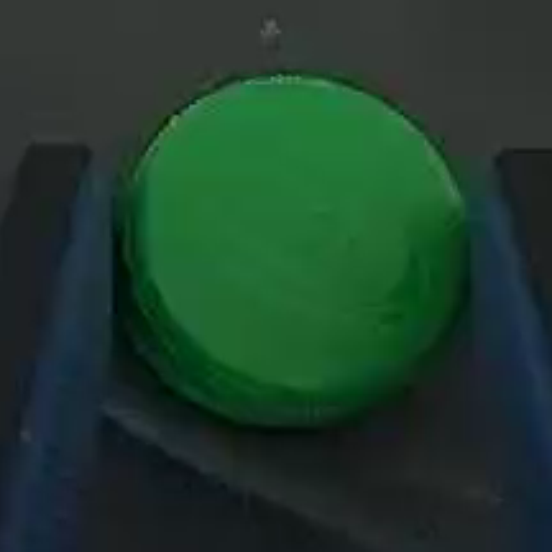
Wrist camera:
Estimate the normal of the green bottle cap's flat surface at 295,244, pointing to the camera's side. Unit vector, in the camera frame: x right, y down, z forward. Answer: x=0.09, y=-0.26, z=-0.96
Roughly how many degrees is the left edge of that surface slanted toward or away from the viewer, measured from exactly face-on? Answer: toward the viewer by 6°
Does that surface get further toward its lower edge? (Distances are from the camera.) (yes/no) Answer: no
